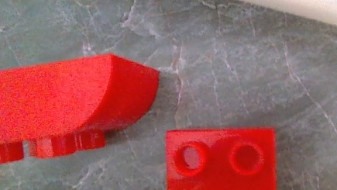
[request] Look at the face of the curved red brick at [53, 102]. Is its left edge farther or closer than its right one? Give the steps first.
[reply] Normal (right, down, forward): x=-0.31, y=-0.02, z=-0.95
Result: Farther.
